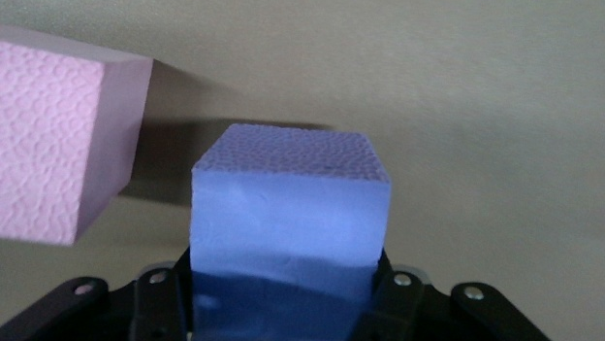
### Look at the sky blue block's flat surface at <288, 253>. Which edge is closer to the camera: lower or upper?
upper

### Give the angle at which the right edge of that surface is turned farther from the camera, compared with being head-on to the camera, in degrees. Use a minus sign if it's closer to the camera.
-2

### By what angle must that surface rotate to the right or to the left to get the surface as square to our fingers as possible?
turn it 2 deg left

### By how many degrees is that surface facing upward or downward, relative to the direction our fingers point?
6 deg down

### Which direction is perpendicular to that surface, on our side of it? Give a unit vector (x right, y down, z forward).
[0.00, 0.33, -0.94]

